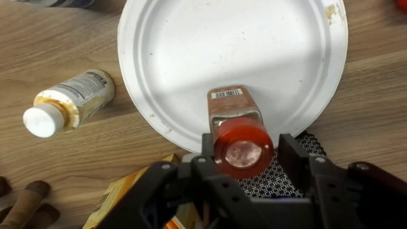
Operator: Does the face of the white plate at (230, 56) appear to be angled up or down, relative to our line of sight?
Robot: down
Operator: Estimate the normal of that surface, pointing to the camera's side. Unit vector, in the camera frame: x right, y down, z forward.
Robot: x=-0.11, y=0.41, z=-0.91
